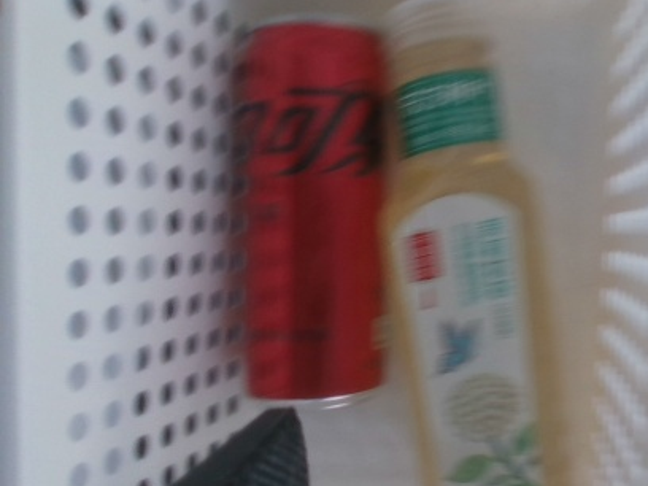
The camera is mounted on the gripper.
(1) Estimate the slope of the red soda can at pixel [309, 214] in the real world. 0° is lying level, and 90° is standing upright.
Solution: 0 deg
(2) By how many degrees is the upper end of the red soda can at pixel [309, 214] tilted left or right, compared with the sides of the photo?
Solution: 2 deg right
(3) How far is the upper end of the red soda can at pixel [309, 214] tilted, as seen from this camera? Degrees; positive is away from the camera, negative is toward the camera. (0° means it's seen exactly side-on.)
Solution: 3
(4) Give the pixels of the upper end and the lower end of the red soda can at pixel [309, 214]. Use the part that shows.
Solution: [314, 21] and [302, 399]
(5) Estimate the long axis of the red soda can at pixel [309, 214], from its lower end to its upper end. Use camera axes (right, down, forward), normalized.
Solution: x=0.04, y=-1.00, z=0.02
